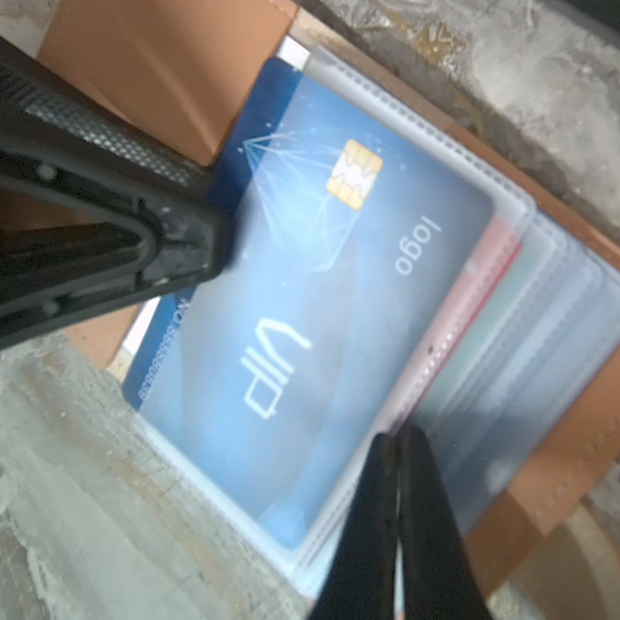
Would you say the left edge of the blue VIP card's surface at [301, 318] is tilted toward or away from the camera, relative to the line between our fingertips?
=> away from the camera
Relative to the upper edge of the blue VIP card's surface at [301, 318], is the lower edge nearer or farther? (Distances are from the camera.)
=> farther
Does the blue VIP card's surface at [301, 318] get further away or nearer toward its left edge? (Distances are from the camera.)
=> further away
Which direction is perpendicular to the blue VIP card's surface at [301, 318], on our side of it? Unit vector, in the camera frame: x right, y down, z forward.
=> (-0.48, 0.25, -0.84)
